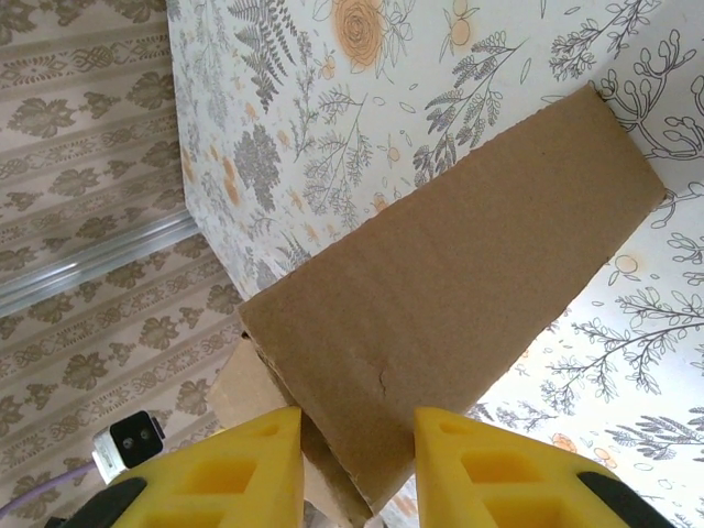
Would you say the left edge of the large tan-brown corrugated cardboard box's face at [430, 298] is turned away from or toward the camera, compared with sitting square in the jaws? Toward
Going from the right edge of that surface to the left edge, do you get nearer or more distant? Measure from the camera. Nearer
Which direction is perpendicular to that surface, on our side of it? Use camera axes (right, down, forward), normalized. x=0.34, y=-0.29, z=-0.90
